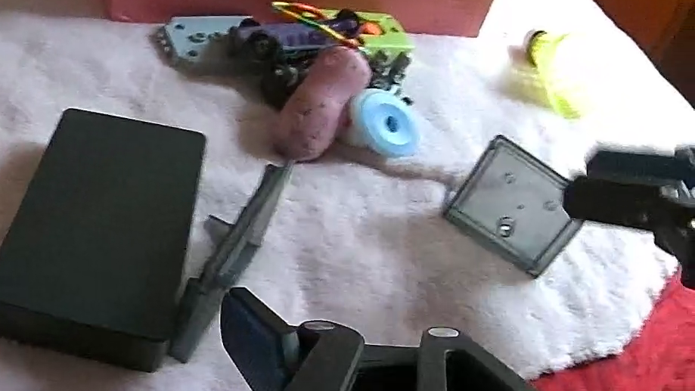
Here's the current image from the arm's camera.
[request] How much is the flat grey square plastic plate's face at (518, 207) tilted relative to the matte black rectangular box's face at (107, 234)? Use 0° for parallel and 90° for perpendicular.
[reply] 80°
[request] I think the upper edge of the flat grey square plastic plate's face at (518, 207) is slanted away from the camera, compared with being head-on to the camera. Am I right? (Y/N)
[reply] N
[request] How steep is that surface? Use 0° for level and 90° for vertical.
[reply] 81°
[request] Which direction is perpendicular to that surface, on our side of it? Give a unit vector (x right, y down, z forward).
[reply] (-0.35, 0.45, -0.82)
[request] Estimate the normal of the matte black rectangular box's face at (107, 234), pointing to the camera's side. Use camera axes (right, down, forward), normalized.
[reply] (0.34, -0.63, -0.69)
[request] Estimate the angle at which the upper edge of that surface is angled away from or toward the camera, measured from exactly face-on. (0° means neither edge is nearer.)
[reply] 35° away
